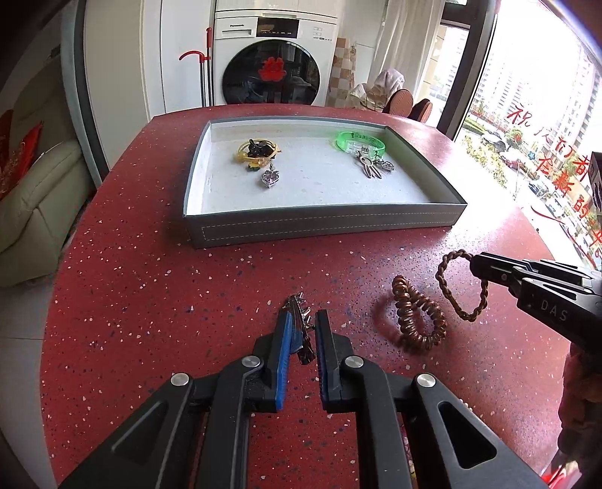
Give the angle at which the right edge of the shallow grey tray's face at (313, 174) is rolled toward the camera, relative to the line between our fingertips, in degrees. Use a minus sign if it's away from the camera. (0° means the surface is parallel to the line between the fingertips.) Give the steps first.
Normal (right, down, forward): [0.10, -0.63, -0.77]
Line between the fingertips: [1.00, 0.01, 0.00]
Result: -6
